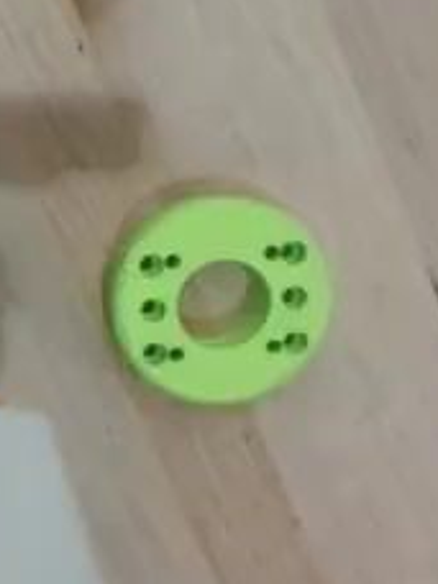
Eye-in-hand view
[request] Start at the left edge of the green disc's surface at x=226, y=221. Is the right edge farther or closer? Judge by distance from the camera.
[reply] farther
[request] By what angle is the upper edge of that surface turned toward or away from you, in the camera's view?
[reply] 6 degrees toward
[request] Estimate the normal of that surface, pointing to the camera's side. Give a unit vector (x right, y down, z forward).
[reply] x=0.35, y=0.17, z=-0.92
